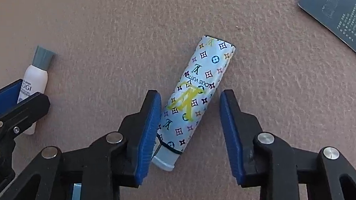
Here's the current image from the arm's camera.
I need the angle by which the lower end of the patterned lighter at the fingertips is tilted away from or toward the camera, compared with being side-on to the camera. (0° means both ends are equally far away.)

2° toward.

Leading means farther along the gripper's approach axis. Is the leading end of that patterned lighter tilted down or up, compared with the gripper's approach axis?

Up.

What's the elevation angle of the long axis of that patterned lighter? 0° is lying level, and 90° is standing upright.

4°.

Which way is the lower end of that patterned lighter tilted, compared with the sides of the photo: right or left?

Left.

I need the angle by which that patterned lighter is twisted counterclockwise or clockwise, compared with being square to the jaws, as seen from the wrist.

28° clockwise.

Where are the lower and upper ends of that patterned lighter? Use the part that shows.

(158, 168) and (218, 37)

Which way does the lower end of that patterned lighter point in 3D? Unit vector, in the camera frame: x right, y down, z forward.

(-0.42, 0.91, -0.03)

